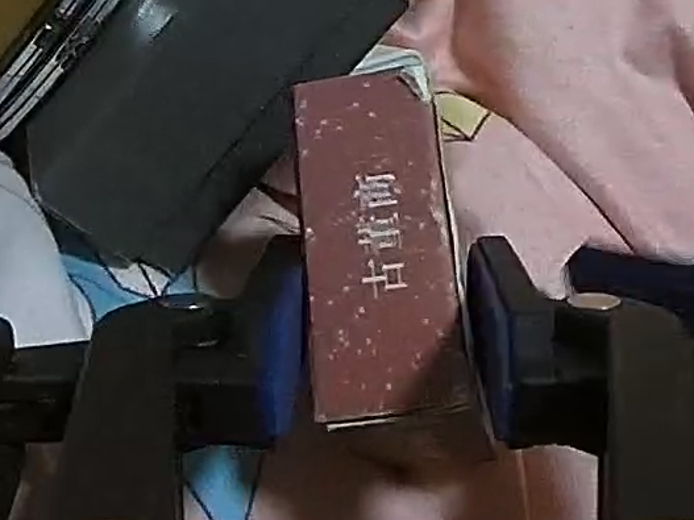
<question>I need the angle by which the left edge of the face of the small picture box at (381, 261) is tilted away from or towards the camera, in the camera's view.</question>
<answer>away by 4 degrees</answer>
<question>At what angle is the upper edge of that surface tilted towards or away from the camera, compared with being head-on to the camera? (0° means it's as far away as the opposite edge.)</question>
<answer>away by 19 degrees</answer>
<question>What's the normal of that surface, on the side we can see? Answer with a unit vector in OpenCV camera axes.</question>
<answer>[-0.10, -0.33, -0.94]</answer>
